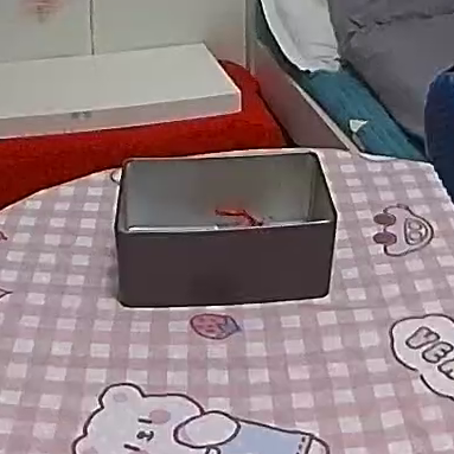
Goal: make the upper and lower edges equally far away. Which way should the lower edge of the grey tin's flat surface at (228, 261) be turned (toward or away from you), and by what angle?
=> Turn it 38 degrees toward me
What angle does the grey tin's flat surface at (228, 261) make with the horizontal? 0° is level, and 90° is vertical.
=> 90 degrees
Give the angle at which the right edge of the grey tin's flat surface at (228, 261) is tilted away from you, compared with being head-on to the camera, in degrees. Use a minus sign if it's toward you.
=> 5
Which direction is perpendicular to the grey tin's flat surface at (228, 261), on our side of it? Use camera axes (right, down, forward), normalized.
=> [0.07, 0.58, -0.81]
